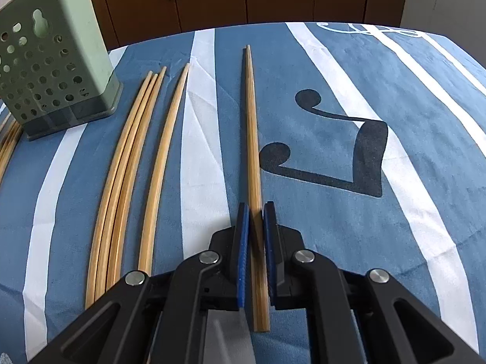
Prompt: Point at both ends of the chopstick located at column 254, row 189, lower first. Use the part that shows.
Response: column 262, row 332 and column 248, row 45

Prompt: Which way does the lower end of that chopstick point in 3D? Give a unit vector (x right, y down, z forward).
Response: x=0.01, y=0.84, z=-0.54

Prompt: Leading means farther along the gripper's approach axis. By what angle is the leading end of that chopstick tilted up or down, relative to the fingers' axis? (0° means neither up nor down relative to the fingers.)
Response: up by 35 degrees

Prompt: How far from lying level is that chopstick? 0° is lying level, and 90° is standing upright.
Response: 0 degrees

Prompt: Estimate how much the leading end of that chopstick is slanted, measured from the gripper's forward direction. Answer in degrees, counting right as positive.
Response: -3

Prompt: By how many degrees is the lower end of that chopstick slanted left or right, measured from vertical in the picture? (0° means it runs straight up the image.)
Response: right by 3 degrees

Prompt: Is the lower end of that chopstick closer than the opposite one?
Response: yes

